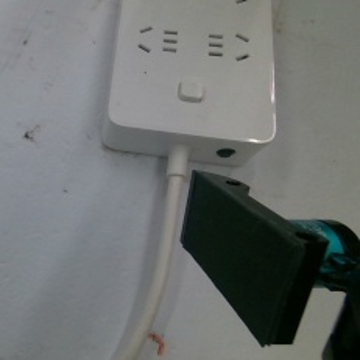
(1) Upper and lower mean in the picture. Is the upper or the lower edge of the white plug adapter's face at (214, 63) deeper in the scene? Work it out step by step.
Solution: Normal (right, down, forward): [0.30, -0.35, -0.89]
Result: The upper edge.
